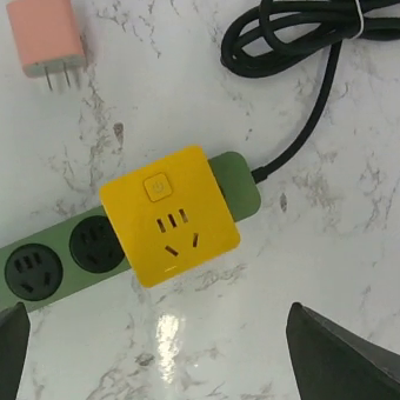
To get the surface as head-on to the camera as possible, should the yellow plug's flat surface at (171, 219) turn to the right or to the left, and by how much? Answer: Turn it 6 deg left
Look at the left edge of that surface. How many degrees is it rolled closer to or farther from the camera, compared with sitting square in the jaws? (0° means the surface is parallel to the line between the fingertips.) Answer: 5 deg closer
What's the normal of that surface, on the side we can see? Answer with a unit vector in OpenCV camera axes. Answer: [0.17, -0.05, -0.98]
